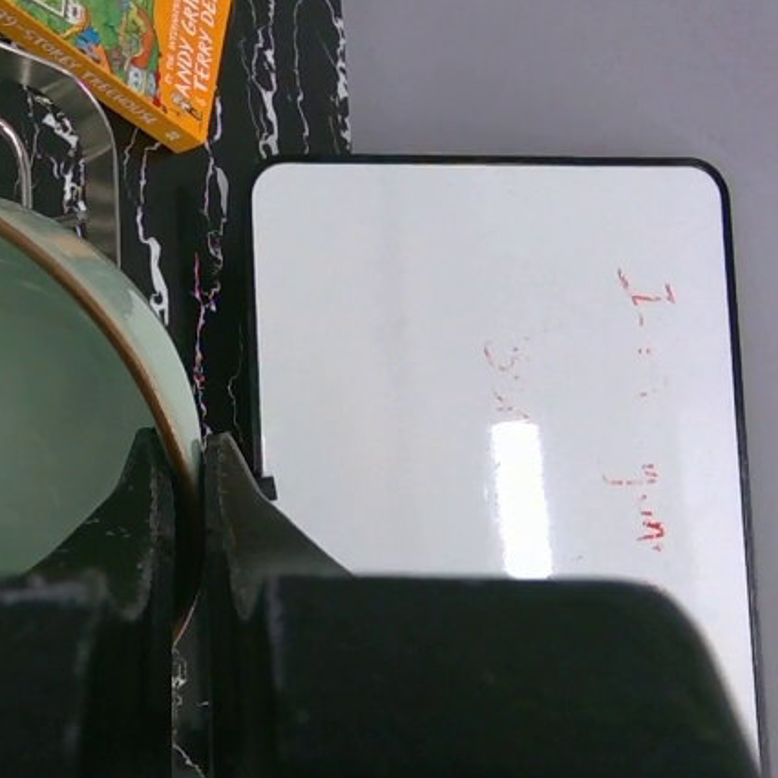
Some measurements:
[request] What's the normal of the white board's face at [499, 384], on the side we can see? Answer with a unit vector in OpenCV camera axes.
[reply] (0.36, 0.00, -0.93)
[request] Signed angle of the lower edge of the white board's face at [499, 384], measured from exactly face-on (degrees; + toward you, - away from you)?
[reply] 1
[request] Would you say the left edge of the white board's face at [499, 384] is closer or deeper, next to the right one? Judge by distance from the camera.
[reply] closer
